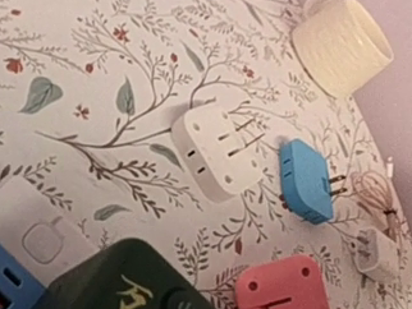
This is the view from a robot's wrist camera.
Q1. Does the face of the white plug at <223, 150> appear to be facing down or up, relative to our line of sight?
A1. Up.

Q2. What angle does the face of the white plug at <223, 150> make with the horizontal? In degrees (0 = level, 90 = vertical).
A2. 0°.

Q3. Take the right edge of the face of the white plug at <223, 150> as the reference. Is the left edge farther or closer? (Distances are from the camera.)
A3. Closer.

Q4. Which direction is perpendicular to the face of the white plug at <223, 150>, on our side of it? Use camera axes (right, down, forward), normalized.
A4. x=0.65, y=-0.44, z=-0.62

